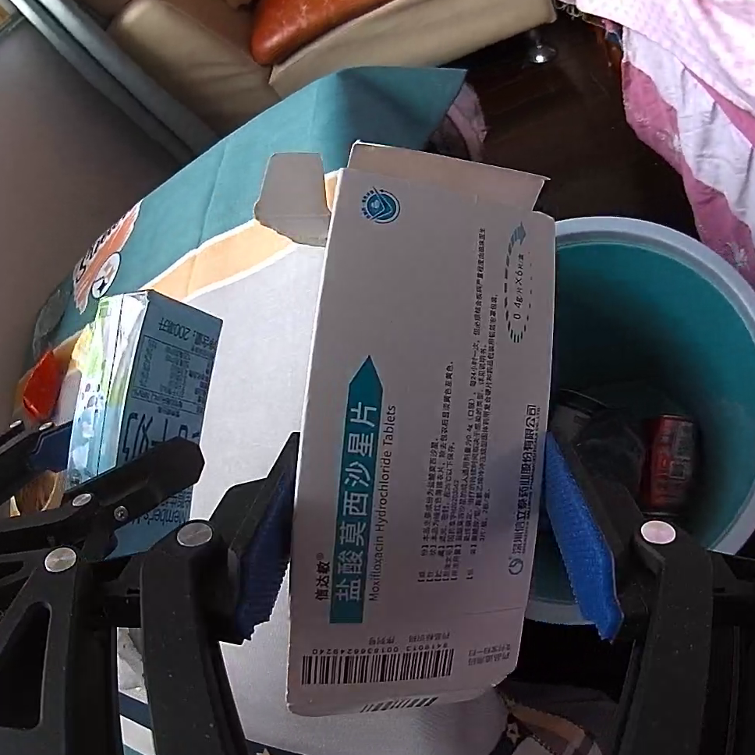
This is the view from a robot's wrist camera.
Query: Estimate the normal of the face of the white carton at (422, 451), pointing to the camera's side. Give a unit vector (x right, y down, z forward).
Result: (0.23, -0.09, -0.97)
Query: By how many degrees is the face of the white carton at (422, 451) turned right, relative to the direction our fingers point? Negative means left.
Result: 21
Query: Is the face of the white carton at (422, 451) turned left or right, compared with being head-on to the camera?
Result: Right
